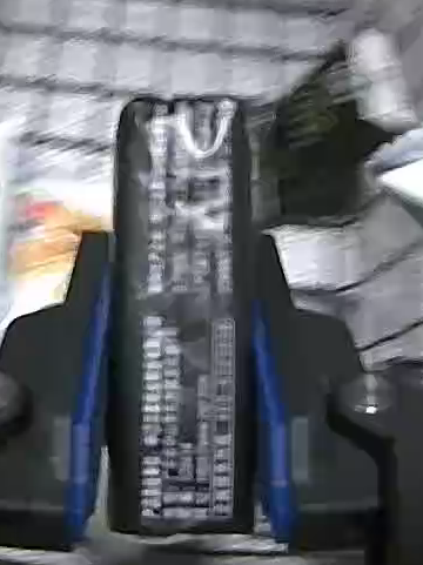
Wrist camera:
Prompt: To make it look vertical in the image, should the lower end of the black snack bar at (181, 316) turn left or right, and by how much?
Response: 0°

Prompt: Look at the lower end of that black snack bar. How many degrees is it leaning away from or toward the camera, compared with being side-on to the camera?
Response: 6° away

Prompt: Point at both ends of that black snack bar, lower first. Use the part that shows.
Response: (183, 535) and (179, 96)

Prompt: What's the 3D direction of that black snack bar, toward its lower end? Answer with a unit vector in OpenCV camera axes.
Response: x=0.01, y=1.00, z=0.05

